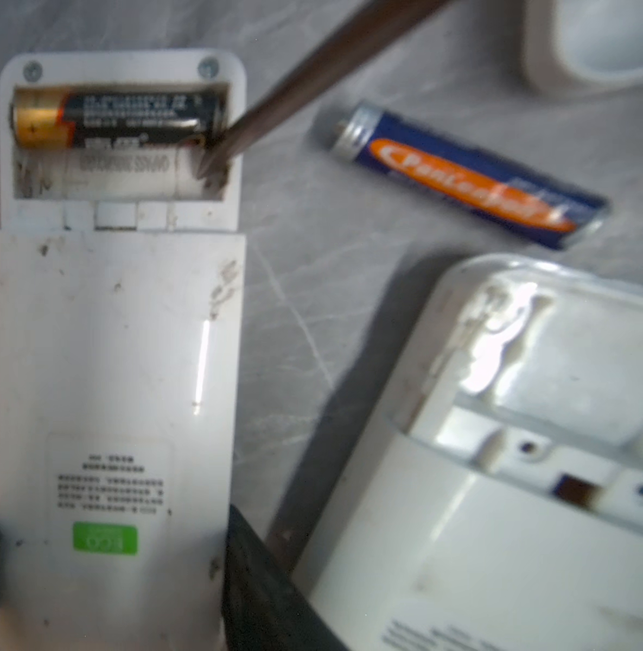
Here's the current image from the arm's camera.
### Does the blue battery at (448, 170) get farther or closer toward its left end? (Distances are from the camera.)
closer

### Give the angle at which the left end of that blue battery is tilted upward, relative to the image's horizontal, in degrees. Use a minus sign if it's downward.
25

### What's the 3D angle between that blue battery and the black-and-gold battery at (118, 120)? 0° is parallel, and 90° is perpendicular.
31°

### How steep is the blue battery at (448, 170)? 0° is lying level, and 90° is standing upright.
2°

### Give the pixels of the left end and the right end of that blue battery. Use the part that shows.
(340, 120) and (589, 235)

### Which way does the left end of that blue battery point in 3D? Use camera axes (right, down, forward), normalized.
x=-0.82, y=-0.52, z=-0.26

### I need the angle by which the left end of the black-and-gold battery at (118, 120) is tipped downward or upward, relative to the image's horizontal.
downward by 1°

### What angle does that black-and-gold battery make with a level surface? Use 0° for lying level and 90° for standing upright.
17°

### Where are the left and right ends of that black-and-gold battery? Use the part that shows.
(12, 121) and (224, 118)

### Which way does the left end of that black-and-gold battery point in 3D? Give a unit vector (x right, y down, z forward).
x=-0.90, y=-0.02, z=-0.43

